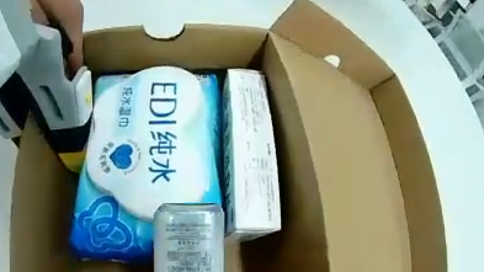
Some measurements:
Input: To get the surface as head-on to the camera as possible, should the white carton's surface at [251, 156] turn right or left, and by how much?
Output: Turn it left by 16 degrees
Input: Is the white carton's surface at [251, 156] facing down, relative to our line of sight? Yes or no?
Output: No
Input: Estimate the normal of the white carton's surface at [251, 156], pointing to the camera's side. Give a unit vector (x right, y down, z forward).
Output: [0.22, -0.48, -0.85]
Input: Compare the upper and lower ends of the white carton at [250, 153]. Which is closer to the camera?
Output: Lower
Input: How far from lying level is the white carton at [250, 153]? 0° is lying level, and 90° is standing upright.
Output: 1 degree
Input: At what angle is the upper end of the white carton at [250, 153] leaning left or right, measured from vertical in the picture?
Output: Left by 4 degrees
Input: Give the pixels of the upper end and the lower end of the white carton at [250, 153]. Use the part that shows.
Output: [241, 68] and [253, 239]
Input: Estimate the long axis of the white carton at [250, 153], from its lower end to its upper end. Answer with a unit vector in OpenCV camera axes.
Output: [-0.05, -0.88, 0.48]
